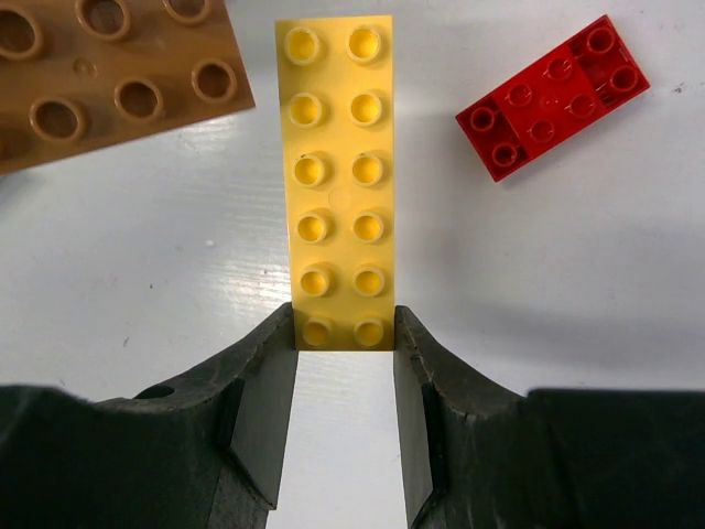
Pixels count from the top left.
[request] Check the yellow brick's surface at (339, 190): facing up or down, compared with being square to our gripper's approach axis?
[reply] Up.
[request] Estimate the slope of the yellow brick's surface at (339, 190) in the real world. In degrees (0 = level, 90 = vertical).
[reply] 11°.
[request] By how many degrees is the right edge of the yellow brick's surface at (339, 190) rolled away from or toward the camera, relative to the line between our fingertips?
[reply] 2° toward the camera.
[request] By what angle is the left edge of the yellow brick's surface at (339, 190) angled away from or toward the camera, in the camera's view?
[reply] 6° away from the camera.
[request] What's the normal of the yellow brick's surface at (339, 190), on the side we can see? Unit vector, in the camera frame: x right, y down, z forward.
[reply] (-0.07, 0.27, -0.96)
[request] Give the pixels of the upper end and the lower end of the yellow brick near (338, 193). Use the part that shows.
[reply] (330, 16) and (345, 352)
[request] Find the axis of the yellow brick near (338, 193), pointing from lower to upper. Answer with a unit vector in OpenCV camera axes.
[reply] (-0.04, -0.96, -0.27)
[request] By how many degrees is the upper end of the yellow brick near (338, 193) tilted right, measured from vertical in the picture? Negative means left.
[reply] -3
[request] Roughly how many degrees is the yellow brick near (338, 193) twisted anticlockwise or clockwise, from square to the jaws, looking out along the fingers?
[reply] 2° anticlockwise.
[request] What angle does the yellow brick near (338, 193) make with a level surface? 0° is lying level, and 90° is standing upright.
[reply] 6°.
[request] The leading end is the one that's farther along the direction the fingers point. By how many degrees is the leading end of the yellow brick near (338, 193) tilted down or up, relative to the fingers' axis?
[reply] 55° up.
